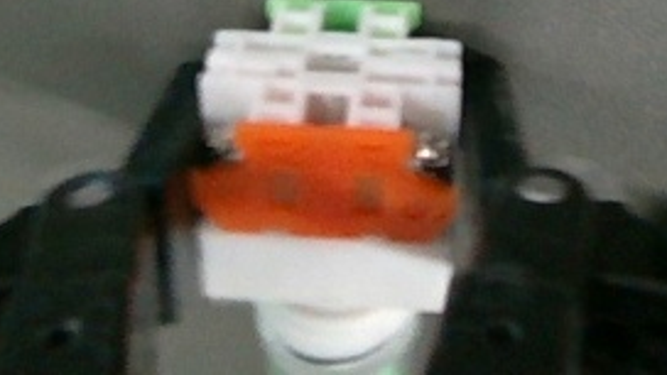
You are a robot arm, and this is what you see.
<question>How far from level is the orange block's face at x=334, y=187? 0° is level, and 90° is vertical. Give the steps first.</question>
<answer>Normal (right, down, forward): x=-0.09, y=0.54, z=-0.84
Up: x=-0.12, y=0.73, z=-0.67
Result: 15 degrees.</answer>
